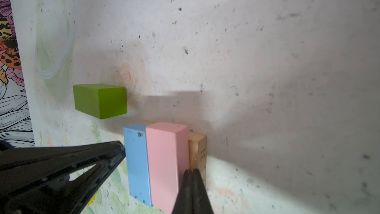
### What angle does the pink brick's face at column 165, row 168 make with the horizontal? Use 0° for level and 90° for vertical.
2°.

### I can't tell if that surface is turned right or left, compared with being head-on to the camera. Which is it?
Left.

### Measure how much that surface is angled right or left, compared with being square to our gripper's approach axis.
31° left.

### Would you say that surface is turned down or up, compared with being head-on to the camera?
Down.

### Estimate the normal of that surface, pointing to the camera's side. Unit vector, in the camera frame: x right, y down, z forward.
x=-0.50, y=0.18, z=-0.85

